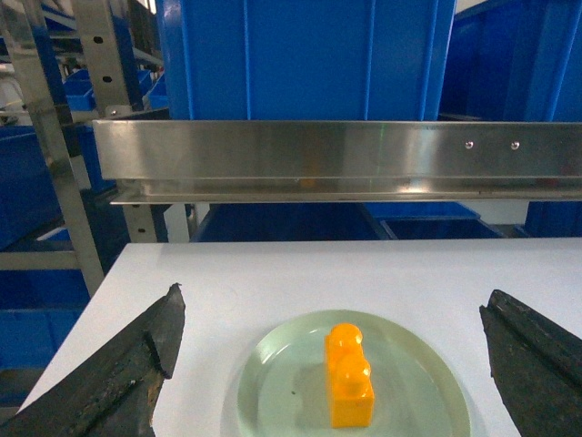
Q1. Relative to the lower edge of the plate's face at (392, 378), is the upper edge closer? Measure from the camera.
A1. no

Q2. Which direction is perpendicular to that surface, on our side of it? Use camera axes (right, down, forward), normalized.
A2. (0.01, -0.87, -0.50)

